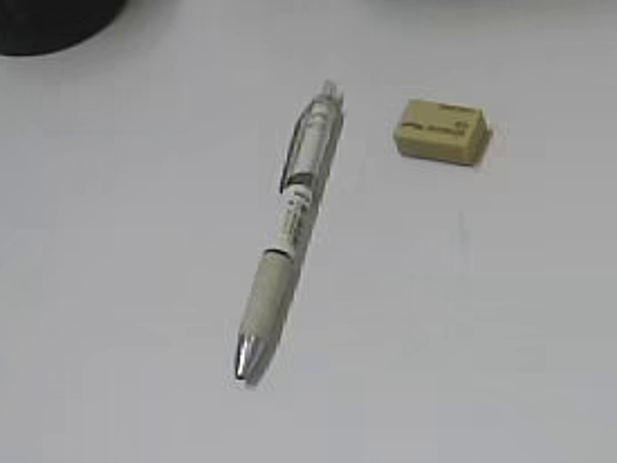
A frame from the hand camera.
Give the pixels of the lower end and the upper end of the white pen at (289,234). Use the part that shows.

(245,381) and (333,82)

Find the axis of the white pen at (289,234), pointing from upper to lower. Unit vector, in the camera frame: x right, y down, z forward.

(-0.23, 0.76, -0.61)

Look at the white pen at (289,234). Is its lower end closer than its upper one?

Yep

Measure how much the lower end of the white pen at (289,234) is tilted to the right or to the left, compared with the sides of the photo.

Left by 16 degrees

